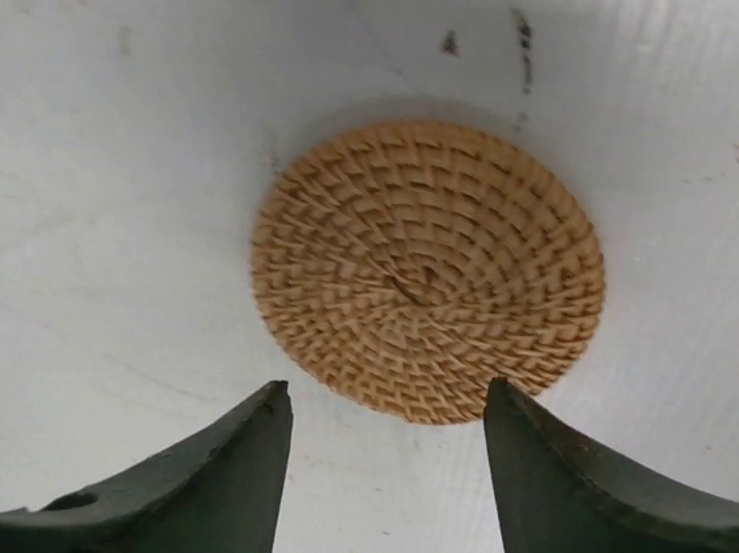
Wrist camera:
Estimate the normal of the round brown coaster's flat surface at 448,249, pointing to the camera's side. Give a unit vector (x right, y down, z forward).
(-0.18, 0.51, -0.84)
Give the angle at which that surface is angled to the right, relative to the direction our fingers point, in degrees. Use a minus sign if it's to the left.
-9
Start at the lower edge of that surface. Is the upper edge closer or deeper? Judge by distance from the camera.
closer
